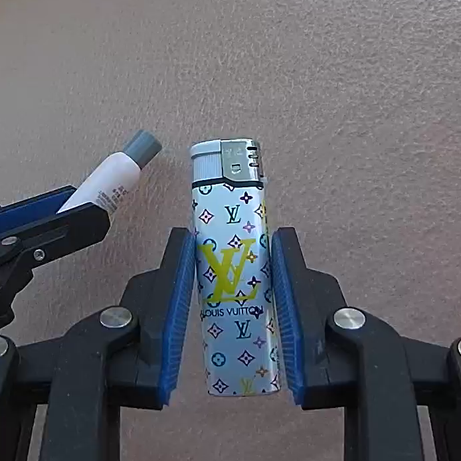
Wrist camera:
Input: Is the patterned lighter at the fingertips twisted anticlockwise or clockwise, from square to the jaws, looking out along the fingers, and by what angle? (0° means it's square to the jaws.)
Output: anticlockwise by 5 degrees
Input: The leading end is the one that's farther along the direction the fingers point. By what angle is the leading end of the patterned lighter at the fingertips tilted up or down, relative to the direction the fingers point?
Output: up by 54 degrees
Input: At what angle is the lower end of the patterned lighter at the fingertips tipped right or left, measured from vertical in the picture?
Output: right by 4 degrees
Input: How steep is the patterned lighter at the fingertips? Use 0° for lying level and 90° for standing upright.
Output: 6 degrees
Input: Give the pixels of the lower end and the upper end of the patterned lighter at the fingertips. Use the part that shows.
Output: (x=243, y=396) and (x=225, y=139)
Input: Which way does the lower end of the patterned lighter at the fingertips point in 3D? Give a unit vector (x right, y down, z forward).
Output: x=0.06, y=0.99, z=-0.14
